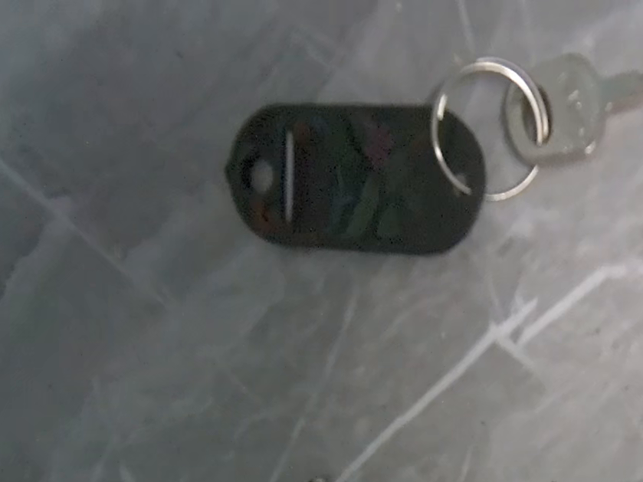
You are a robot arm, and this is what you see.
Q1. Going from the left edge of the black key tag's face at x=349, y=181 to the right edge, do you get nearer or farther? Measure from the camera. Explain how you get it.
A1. Normal (right, down, forward): x=-0.57, y=-0.21, z=-0.80
Result: Nearer

